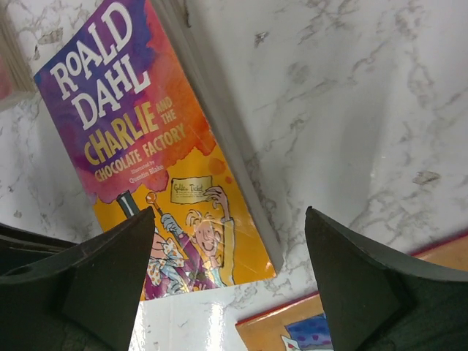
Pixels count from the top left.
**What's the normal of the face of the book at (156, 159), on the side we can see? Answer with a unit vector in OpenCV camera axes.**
x=-0.42, y=0.28, z=-0.87

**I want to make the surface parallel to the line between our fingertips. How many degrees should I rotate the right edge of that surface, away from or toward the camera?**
turn it 25 degrees away from the camera

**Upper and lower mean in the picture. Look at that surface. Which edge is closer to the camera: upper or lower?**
the upper edge

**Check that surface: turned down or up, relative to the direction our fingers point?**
up

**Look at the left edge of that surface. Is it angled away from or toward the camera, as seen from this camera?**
away from the camera

